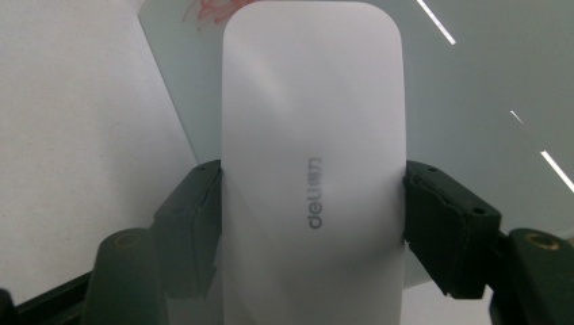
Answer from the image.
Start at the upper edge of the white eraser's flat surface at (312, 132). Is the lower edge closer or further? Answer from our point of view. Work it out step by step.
Normal (right, down, forward): (0.00, -0.22, -0.98)
Result: closer
